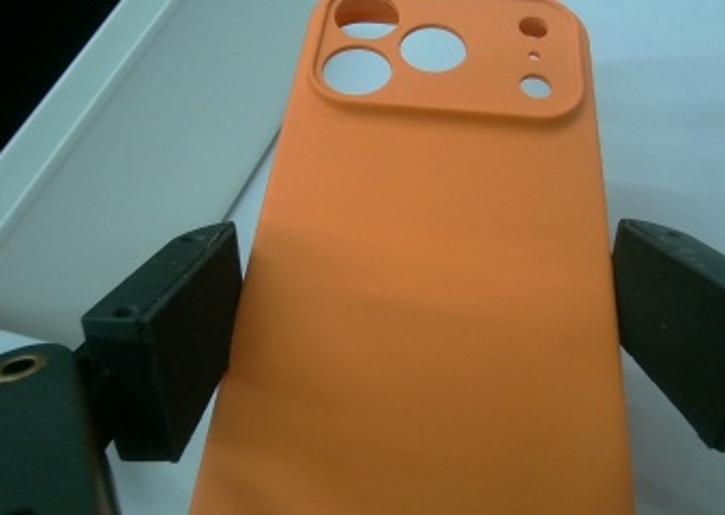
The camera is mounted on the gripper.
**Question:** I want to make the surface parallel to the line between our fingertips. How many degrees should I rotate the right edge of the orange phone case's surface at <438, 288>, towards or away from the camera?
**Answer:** 0 degrees.

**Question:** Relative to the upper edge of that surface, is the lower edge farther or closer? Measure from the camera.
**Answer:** Closer.

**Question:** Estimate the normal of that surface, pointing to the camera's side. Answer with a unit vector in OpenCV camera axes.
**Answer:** x=-0.05, y=-0.31, z=-0.95

